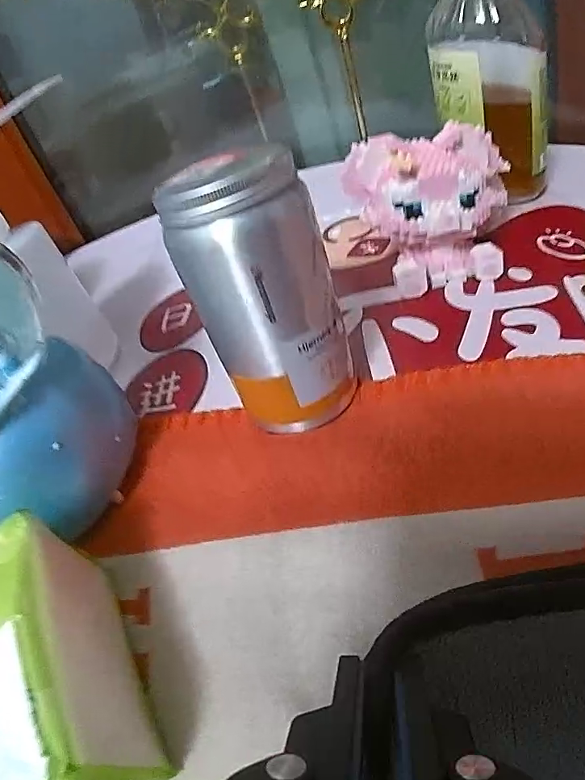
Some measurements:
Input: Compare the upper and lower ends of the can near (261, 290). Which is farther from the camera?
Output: the lower end
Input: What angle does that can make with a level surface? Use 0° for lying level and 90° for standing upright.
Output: 82°
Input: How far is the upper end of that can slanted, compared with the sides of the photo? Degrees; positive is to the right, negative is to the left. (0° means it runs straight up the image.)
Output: -21
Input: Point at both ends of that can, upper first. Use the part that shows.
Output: (208, 157) and (315, 427)
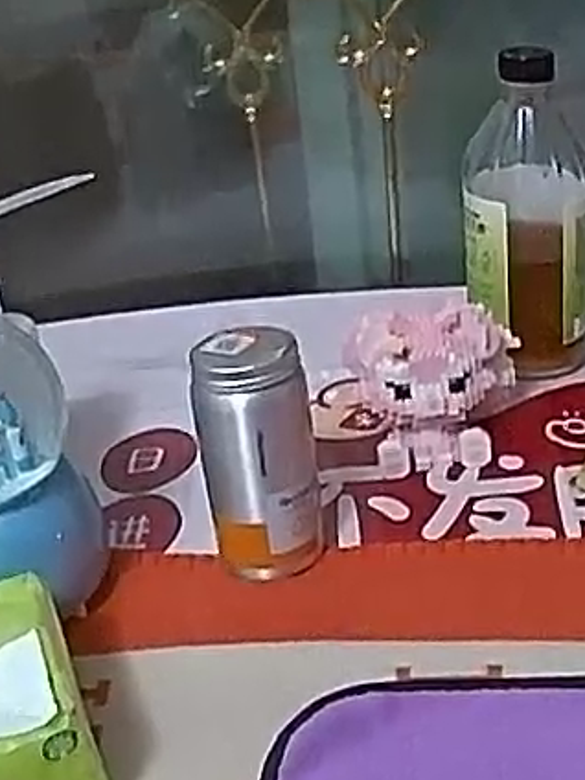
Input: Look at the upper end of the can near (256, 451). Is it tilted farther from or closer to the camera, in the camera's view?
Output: closer to the camera
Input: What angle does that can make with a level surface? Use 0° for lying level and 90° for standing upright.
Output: 81°
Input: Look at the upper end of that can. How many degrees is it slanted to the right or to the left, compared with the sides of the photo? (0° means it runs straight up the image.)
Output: to the left by 6°
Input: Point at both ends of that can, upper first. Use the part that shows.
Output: (243, 326) and (271, 578)
